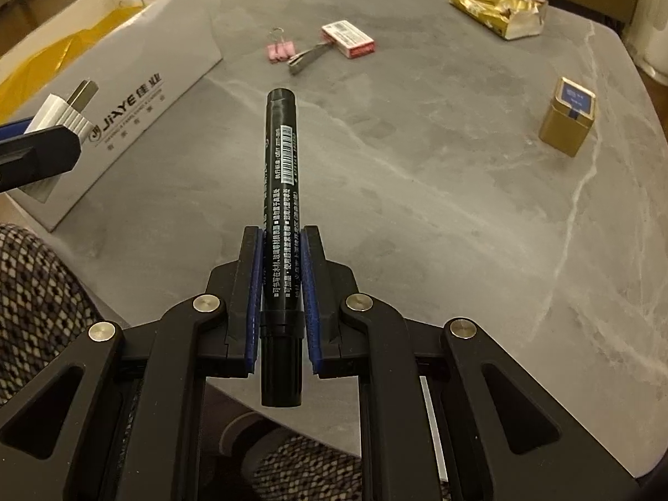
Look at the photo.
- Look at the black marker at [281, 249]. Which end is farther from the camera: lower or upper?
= upper
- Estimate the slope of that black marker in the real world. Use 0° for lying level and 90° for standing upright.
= 6 degrees
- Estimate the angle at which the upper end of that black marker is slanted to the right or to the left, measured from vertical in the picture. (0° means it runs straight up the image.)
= 0 degrees
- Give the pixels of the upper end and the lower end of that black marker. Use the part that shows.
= [281, 88] and [281, 406]
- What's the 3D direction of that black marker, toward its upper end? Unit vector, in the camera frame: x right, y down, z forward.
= x=-0.07, y=-0.94, z=0.32
